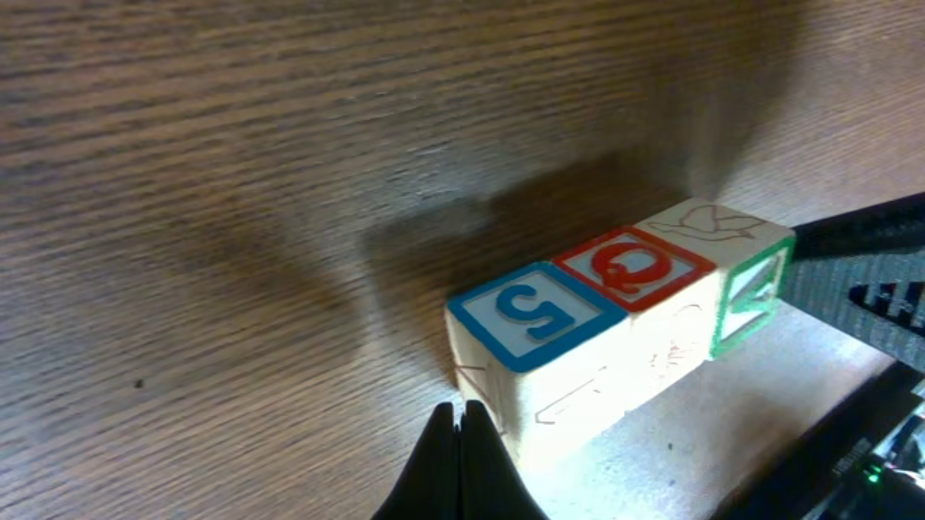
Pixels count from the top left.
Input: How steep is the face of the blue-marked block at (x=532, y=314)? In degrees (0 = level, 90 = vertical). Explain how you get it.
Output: Normal (right, down, forward): (-0.12, -0.82, -0.57)
Up: (0.50, 0.38, -0.78)
Result: 86 deg
